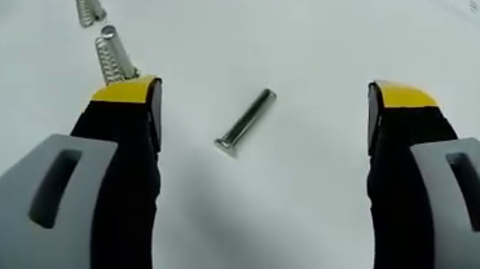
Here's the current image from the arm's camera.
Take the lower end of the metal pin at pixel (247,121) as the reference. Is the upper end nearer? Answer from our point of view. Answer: Nope.
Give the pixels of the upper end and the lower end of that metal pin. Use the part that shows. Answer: (271,91) and (222,149)
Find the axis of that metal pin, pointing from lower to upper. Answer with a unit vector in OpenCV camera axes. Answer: x=0.59, y=-0.73, z=0.36
